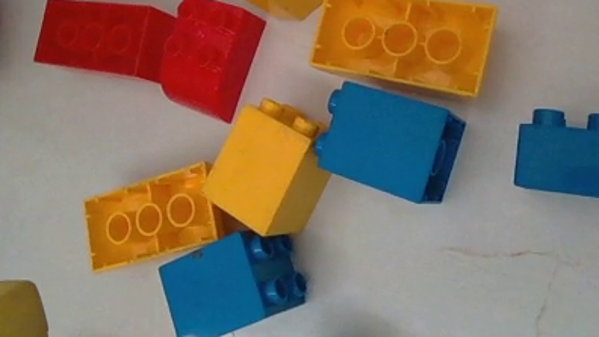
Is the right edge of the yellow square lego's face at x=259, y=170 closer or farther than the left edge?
closer
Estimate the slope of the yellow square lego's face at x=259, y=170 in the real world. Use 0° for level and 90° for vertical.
1 deg
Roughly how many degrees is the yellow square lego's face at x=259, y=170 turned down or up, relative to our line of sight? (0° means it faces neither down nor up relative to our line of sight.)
4 deg up
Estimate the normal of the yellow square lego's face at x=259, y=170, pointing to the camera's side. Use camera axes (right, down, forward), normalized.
(-0.44, -0.06, -0.90)
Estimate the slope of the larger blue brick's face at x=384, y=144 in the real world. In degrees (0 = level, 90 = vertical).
1 deg
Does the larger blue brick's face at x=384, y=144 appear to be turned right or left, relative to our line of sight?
left
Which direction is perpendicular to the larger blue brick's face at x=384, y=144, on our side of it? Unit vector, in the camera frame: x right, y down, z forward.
(-0.45, -0.06, -0.89)
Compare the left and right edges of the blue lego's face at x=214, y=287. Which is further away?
left
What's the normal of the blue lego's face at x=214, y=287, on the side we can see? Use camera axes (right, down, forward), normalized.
(-0.44, -0.04, -0.90)
